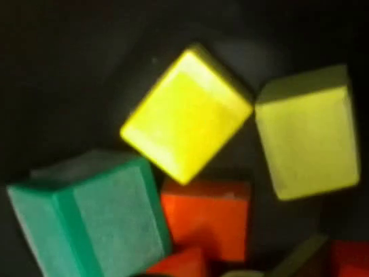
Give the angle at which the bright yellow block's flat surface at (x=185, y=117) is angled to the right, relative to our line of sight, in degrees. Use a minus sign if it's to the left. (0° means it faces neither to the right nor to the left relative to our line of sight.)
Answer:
-5
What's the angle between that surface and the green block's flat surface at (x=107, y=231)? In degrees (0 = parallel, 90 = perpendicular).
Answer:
52°.
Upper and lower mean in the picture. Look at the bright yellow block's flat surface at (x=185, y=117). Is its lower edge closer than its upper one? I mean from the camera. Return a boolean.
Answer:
False
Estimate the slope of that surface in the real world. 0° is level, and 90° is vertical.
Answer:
2°.
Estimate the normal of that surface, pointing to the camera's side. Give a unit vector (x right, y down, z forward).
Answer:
(-0.09, 0.26, -0.96)
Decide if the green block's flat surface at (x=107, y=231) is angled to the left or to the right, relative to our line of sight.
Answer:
Right.
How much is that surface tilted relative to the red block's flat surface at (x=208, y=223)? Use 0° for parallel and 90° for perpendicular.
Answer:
55°.
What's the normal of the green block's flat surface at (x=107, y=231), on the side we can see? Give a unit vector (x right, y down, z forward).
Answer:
(0.72, 0.03, -0.70)
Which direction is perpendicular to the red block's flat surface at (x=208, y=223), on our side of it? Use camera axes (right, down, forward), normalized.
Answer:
(-0.13, 0.29, -0.95)
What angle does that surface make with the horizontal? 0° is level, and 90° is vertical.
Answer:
3°.
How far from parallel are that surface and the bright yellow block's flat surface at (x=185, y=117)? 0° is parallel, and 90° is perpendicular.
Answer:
3°.
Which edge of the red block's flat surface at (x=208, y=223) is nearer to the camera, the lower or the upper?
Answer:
Upper.
